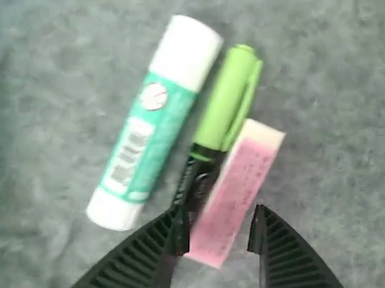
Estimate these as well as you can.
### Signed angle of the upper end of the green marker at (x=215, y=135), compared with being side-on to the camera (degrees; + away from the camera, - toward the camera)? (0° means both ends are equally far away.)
-1

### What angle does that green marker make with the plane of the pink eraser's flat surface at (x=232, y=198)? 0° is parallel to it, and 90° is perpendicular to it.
2 degrees

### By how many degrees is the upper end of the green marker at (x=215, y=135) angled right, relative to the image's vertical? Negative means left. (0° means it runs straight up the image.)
23

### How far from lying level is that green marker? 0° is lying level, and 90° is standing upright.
1 degree

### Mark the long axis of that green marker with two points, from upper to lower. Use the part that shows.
(x=252, y=48) and (x=181, y=217)

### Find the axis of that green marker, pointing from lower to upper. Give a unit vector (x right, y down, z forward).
x=0.38, y=-0.92, z=-0.07

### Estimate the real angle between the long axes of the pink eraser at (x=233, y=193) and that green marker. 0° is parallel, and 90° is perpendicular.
3 degrees

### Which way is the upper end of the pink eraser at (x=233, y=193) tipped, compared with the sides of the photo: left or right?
right

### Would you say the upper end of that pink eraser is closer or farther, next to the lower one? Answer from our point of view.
closer

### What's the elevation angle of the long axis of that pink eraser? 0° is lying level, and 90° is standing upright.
1 degree

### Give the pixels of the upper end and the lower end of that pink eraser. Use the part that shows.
(x=266, y=125) and (x=200, y=263)

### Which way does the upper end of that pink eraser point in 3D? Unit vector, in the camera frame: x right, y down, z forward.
x=0.40, y=-0.91, z=-0.10

